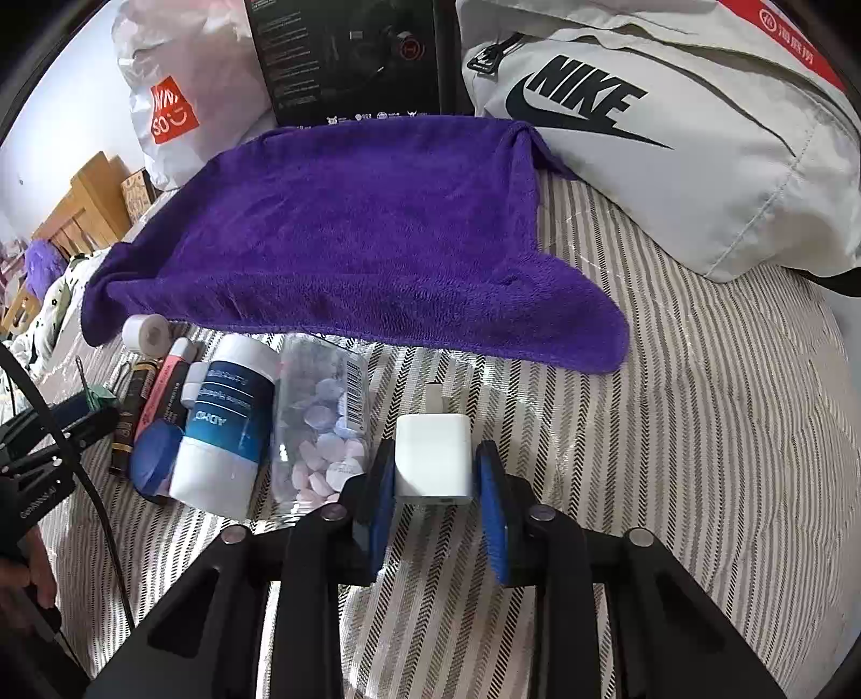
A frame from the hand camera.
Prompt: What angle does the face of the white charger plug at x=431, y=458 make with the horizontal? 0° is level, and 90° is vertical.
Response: 1 deg.

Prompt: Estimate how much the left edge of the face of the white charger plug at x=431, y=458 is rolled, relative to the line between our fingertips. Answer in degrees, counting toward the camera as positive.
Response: -3

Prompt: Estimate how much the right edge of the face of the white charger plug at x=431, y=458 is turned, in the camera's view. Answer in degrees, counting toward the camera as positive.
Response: 3

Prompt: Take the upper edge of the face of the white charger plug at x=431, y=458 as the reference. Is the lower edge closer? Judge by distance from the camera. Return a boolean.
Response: True

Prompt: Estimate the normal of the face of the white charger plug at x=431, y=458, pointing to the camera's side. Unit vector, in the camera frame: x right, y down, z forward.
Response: (-0.06, -0.50, -0.86)

